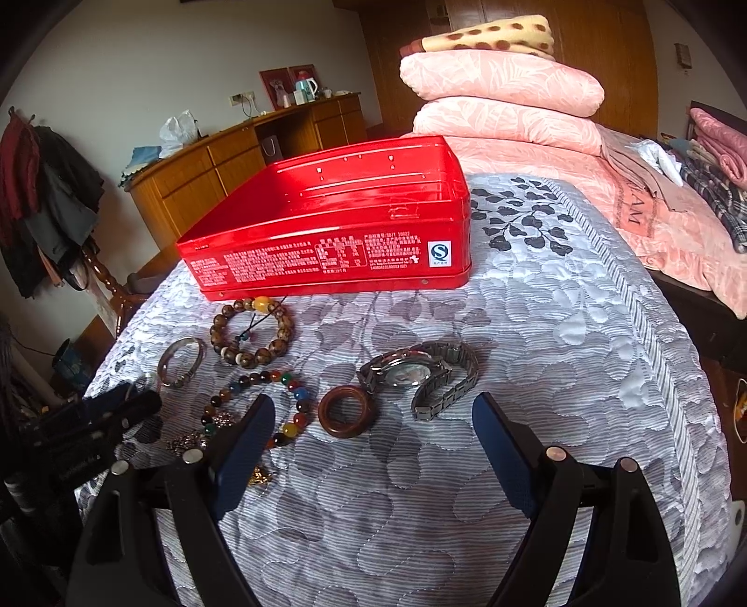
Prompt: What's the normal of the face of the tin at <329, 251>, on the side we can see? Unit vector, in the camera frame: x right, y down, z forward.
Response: (-0.14, 0.68, -0.72)

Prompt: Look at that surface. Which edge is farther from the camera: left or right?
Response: left

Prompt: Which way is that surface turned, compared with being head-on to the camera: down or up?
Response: down

